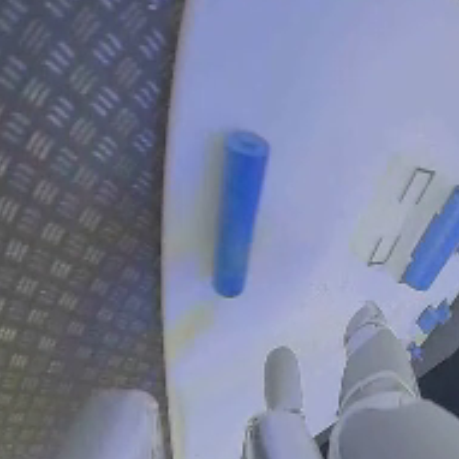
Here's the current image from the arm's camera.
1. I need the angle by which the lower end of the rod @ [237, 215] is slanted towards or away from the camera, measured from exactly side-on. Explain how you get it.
Ends: lower [226, 297]; upper [252, 133]
Axis, upper to lower (right, down, forward): x=-0.13, y=0.87, z=0.48
Result: 28° away.
